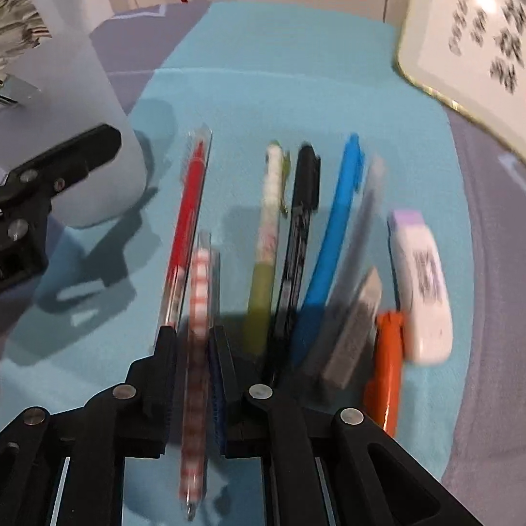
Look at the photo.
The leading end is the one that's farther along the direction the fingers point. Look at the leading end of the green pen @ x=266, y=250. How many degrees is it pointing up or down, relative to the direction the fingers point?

Up by 54 degrees.

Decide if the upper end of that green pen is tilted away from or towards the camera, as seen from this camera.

Away.

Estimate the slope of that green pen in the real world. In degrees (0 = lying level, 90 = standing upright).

0 degrees.

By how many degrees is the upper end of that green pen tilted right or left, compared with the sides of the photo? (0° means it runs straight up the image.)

Right by 6 degrees.

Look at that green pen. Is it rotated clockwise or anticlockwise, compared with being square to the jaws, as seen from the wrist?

Clockwise.

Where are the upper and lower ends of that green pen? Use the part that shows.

x=275, y=143 and x=251, y=356

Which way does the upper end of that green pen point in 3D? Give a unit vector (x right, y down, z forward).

x=0.11, y=-0.92, z=0.36

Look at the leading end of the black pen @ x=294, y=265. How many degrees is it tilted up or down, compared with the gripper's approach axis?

Up by 56 degrees.

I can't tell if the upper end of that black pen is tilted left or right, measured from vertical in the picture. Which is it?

Right.

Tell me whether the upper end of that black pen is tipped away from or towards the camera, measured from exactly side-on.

Away.

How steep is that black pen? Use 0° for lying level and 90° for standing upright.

1 degree.

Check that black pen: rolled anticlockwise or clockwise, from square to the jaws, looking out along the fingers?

Clockwise.

